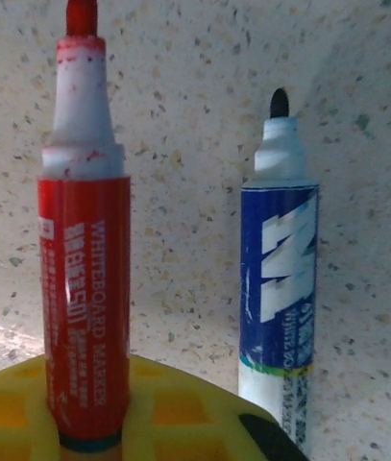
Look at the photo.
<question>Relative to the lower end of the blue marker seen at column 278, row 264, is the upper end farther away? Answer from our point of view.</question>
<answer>no</answer>
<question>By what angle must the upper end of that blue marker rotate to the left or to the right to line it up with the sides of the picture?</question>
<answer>turn it 1 degree to the left</answer>
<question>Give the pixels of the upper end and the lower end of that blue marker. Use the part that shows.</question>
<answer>column 279, row 89 and column 275, row 448</answer>
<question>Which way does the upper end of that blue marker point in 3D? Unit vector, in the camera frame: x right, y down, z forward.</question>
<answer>x=-0.02, y=-0.99, z=-0.11</answer>
